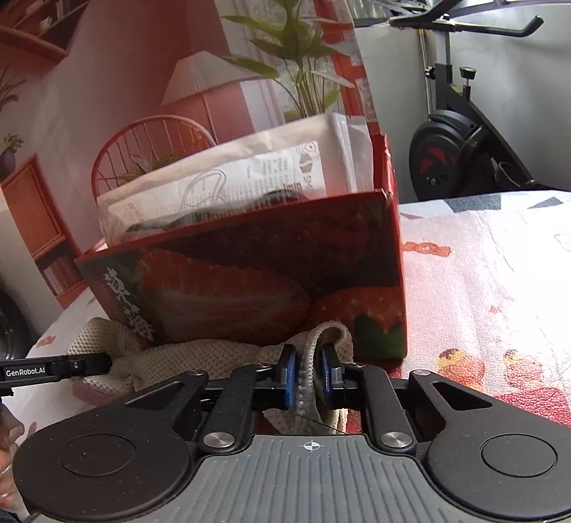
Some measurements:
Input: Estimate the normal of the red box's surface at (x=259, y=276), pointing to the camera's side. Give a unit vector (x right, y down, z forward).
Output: [-0.29, 0.53, -0.80]
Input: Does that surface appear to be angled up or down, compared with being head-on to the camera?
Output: down
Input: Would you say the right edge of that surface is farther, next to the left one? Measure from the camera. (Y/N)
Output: N
